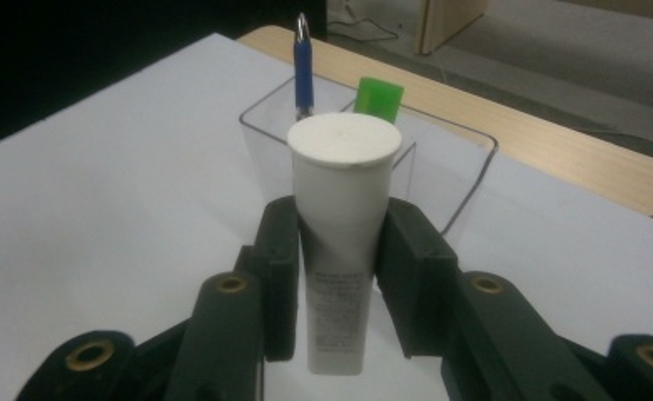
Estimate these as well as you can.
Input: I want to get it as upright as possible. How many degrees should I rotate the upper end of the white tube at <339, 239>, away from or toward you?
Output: Turn it toward me by 14 deg
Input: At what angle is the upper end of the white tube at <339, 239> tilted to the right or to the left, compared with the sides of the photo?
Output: Right by 2 deg
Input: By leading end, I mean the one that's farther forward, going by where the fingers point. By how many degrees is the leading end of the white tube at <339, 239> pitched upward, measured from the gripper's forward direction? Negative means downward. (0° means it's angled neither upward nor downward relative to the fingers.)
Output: -72
